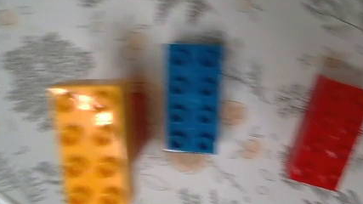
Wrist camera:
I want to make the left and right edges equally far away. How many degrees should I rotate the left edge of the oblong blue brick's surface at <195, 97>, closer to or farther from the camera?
Turn it 5 degrees closer to the camera.
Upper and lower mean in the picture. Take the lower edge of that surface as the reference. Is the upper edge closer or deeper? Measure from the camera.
Closer.
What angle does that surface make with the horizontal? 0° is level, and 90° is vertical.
1 degree.
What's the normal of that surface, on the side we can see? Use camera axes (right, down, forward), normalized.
(-0.13, 0.22, -0.97)
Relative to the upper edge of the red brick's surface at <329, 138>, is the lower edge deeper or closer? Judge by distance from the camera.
Deeper.
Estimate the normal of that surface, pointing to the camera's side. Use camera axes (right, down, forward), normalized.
(-0.14, 0.25, -0.96)
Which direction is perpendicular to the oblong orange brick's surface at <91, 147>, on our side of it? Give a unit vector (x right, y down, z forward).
(-0.09, 0.23, -0.97)
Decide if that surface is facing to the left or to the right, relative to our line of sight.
To the left.
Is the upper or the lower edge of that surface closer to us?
The upper edge.
